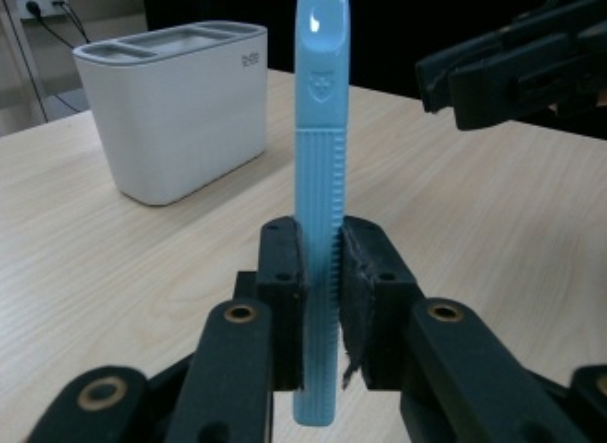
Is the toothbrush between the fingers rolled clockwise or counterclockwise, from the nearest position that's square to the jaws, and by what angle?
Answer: CCW by 2 deg
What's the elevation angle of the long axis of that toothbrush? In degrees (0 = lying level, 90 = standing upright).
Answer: 73 deg
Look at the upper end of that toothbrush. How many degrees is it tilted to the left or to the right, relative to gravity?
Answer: Left by 4 deg
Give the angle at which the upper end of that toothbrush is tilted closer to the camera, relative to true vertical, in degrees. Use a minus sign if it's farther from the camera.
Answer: -16
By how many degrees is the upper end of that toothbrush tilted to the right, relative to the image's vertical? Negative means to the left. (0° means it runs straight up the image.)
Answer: 0
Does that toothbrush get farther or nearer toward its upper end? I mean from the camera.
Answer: Nearer
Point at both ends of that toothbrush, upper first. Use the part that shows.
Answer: (x=320, y=0) and (x=322, y=426)
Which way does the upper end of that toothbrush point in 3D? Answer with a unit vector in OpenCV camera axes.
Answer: [-0.02, -0.95, -0.32]
